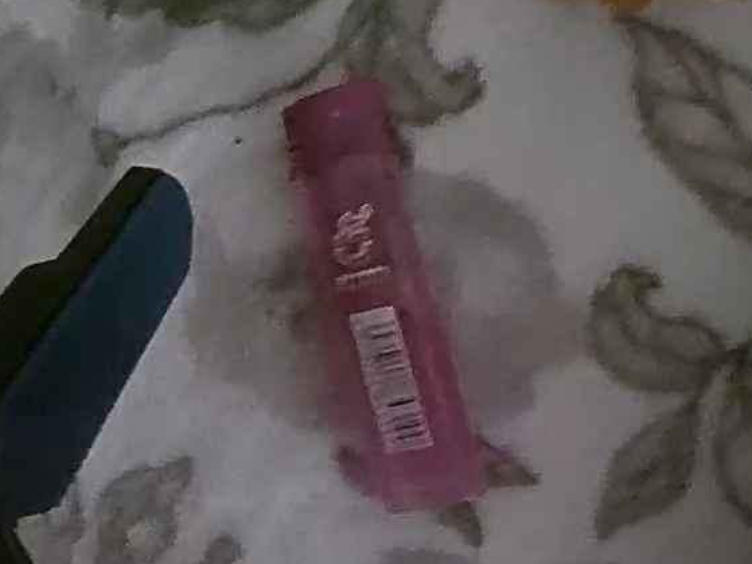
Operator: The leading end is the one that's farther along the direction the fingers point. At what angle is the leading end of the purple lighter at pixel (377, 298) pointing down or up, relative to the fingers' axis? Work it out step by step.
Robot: Ends: upper (334, 83); lower (431, 508)
Axis, lower to upper (right, down, forward): x=-0.20, y=-0.98, z=0.03
Fingers: x=0.16, y=-0.63, z=0.76
Result: 51 degrees up
